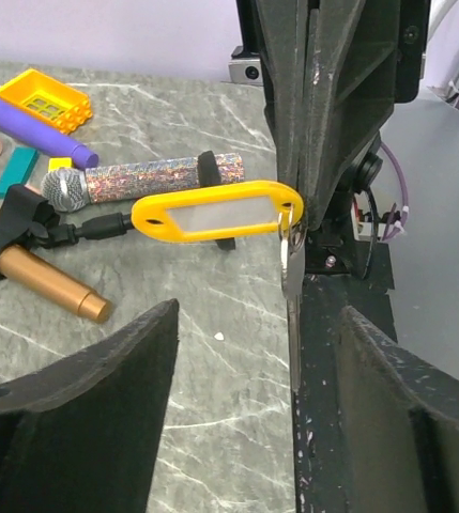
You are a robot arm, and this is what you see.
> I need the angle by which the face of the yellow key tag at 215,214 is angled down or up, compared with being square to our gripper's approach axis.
1° down.
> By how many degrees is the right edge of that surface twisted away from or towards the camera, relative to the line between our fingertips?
3° towards.
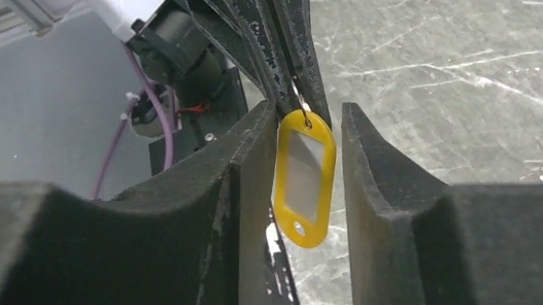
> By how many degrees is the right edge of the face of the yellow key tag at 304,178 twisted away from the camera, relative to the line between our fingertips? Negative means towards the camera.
-29
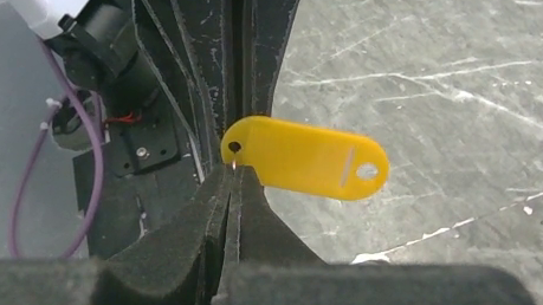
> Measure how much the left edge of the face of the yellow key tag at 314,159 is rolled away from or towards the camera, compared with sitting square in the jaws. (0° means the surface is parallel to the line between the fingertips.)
3° towards.
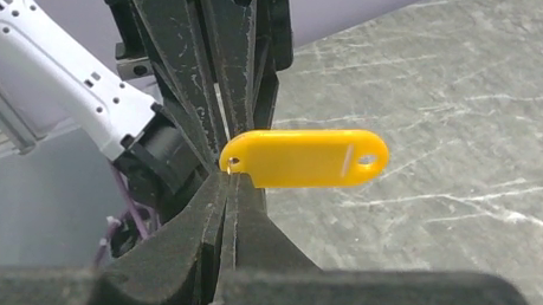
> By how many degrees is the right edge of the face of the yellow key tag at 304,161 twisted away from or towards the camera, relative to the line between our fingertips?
6° away.
